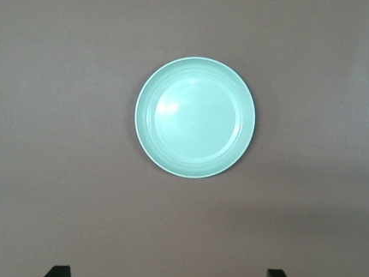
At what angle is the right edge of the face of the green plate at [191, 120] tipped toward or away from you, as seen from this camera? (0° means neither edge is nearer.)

1° toward me

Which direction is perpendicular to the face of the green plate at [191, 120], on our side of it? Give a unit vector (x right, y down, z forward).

[-0.04, 0.04, -1.00]

